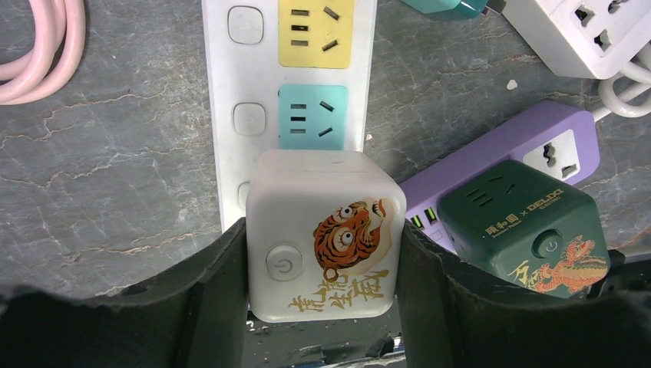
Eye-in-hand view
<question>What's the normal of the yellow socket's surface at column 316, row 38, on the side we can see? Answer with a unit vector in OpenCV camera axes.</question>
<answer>x=0.15, y=0.39, z=-0.91</answer>
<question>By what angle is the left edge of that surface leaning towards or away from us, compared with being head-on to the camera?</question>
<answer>7 deg towards</answer>
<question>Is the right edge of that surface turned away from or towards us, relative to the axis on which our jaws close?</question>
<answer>away</answer>
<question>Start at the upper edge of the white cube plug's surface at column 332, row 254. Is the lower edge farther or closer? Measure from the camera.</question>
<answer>farther</answer>
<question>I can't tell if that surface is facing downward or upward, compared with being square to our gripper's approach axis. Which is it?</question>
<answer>up</answer>
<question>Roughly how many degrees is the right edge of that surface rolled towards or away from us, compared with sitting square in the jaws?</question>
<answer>9 deg away</answer>
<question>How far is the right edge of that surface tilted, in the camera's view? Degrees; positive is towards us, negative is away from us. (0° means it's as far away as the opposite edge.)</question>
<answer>-11</answer>
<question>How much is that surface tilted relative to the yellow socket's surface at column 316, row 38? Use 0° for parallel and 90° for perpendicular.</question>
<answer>6 deg</answer>
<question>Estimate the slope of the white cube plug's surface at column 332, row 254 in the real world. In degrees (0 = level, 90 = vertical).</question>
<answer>6 deg</answer>
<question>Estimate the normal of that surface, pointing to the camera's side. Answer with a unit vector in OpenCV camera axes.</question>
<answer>x=0.15, y=0.30, z=-0.94</answer>
